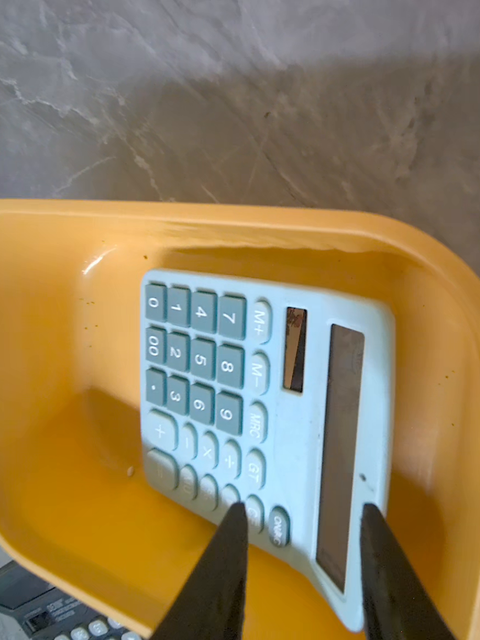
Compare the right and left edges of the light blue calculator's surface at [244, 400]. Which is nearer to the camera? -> the right edge
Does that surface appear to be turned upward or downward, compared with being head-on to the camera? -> down
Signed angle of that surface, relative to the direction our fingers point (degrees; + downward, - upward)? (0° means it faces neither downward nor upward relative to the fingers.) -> -18
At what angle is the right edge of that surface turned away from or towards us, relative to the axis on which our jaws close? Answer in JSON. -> {"direction": "towards", "degrees": 31}
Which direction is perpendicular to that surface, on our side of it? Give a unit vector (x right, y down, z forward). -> [-0.64, 0.14, -0.76]
